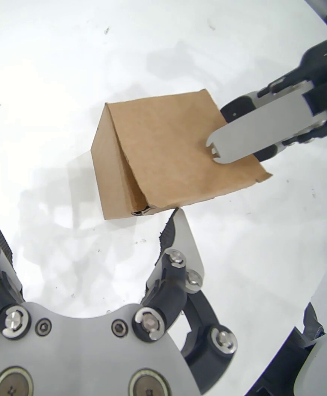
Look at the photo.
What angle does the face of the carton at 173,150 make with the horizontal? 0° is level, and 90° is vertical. 14 deg
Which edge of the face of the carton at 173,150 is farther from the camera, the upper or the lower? Upper
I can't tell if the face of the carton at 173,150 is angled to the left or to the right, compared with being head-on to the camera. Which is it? Right
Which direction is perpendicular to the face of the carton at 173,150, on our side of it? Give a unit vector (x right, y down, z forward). (0.38, -0.34, -0.86)
